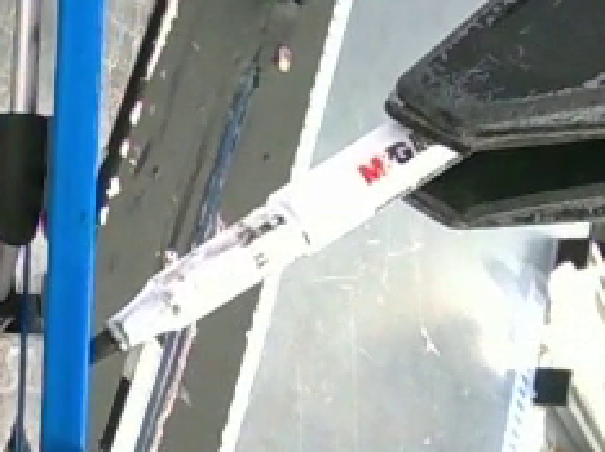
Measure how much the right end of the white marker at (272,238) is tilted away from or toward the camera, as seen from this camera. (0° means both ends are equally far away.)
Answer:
away by 16°
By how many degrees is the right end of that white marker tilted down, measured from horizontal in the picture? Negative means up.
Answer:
-32
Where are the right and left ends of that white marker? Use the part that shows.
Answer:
(442,131) and (112,339)
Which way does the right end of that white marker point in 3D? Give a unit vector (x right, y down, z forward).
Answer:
[0.80, -0.51, 0.30]
